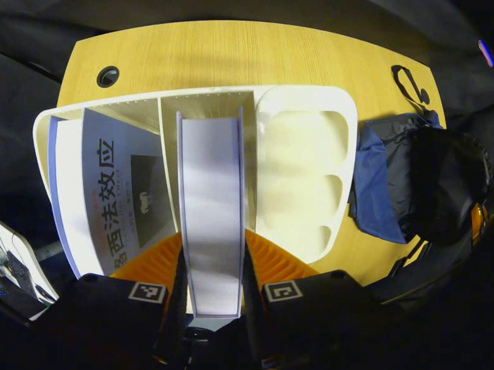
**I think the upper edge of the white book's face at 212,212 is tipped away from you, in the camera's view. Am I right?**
no

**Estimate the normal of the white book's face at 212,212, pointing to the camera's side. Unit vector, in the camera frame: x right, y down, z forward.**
x=0.15, y=0.11, z=-0.98

